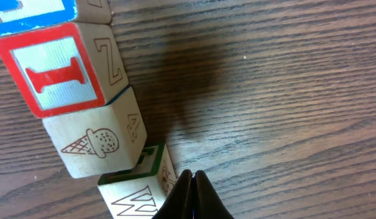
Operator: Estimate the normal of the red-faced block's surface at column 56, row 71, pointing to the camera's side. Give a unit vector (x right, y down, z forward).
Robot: [0.01, 0.37, -0.93]
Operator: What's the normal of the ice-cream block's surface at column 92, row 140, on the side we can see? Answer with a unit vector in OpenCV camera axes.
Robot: [0.01, 0.36, -0.93]
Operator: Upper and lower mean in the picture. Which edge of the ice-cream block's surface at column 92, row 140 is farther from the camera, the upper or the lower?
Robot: lower
